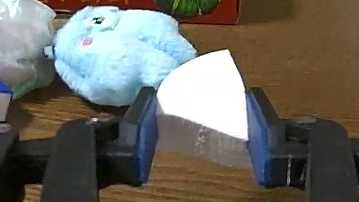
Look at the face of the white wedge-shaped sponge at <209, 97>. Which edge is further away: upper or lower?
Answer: Upper.
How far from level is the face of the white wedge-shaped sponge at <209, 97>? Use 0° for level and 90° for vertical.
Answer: 8°.
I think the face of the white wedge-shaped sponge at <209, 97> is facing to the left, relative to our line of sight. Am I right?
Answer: No.
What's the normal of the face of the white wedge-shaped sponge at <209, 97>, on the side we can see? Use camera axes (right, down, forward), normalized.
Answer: [0.08, -0.72, -0.69]
